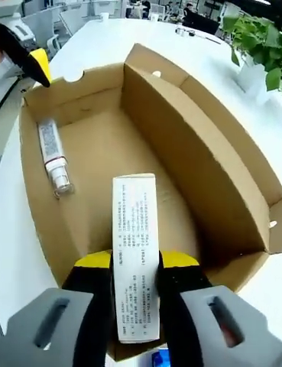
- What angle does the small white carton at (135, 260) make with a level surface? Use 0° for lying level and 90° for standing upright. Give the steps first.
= Ends: upper (133, 174); lower (138, 343)
Axis, lower to upper (right, down, forward): [-0.03, -0.95, 0.32]
Up: [0.12, -0.40, -0.91]
Result: 4°
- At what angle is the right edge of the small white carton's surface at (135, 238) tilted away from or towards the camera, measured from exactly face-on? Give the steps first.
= Normal (right, down, forward): [0.09, -0.31, -0.95]
Result: 3° away
